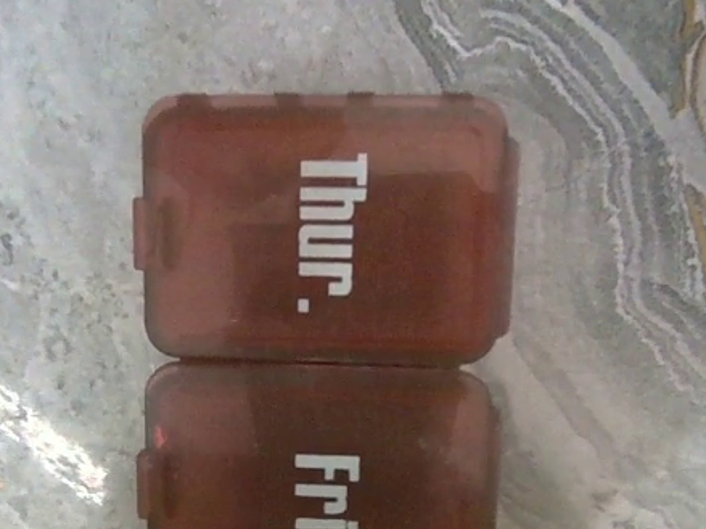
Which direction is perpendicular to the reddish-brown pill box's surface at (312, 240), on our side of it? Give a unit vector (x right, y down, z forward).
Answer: x=0.01, y=0.00, z=-1.00
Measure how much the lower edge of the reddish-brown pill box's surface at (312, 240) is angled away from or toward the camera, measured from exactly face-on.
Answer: 2 degrees toward
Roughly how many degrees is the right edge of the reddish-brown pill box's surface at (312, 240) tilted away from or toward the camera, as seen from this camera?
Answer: 3 degrees toward
